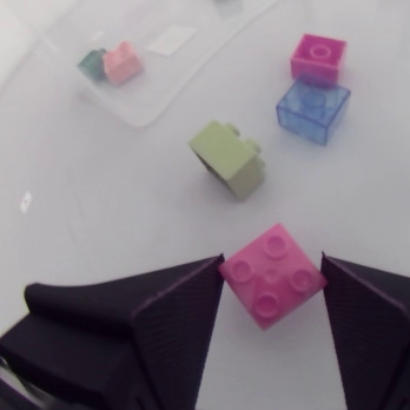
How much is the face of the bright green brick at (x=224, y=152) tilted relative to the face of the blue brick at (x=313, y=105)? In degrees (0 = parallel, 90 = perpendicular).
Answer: 1°
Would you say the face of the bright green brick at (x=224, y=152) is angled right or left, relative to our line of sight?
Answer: left
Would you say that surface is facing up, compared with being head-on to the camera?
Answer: yes
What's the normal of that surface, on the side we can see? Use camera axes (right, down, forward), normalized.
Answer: (-0.32, -0.32, -0.89)
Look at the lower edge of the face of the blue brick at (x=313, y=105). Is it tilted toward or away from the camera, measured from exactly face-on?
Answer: toward the camera
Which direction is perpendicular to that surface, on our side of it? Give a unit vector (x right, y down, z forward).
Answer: (-0.31, -0.30, -0.90)
